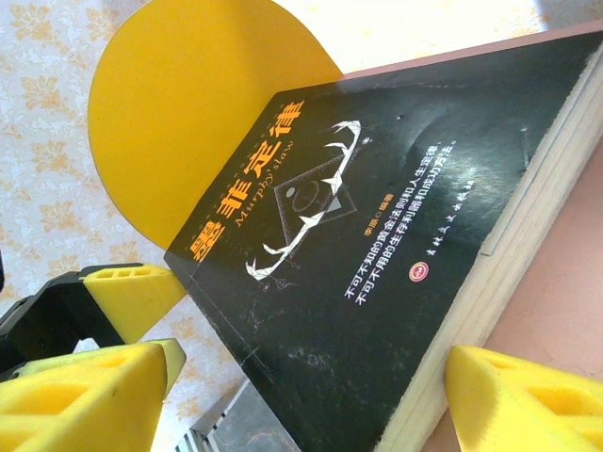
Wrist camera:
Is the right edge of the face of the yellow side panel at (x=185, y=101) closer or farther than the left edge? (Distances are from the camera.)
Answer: Farther.
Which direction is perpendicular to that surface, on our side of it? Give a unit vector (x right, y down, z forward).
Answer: (0.51, 0.22, -0.83)
